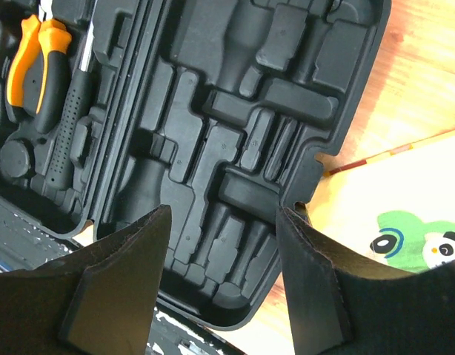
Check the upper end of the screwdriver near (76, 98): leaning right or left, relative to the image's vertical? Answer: Right
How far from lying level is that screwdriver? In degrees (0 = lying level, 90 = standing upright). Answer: 0 degrees
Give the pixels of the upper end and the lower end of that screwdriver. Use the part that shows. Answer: (100, 2) and (54, 189)
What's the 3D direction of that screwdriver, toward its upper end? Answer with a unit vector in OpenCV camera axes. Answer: [0.34, -0.92, -0.20]
